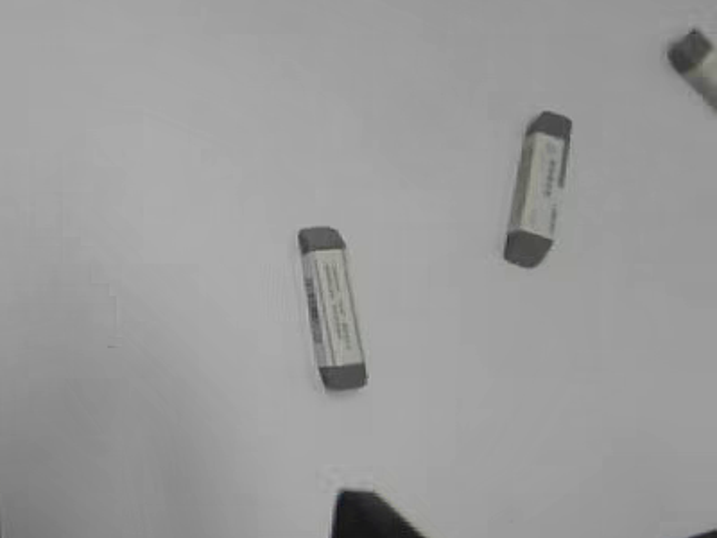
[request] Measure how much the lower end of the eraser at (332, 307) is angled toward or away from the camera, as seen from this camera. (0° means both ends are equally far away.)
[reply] 8° toward the camera.
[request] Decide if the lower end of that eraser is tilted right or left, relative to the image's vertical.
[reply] Right.
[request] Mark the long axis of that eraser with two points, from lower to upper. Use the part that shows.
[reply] (345, 389) and (320, 226)
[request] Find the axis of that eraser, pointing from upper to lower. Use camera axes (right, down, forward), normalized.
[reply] x=0.16, y=0.97, z=-0.17
